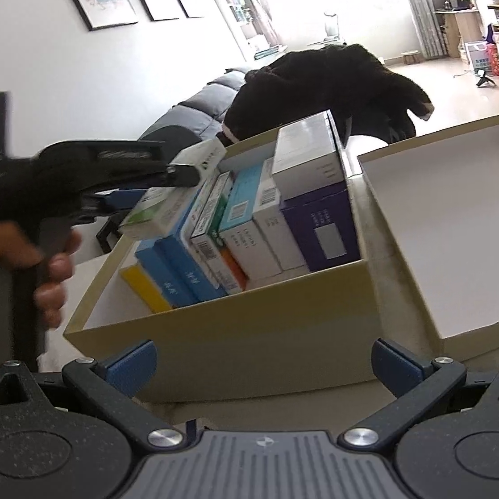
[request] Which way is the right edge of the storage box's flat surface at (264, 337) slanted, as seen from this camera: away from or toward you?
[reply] toward me
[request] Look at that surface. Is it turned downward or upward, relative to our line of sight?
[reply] downward
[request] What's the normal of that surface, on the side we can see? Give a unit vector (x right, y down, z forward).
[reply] [-0.13, 0.61, -0.78]
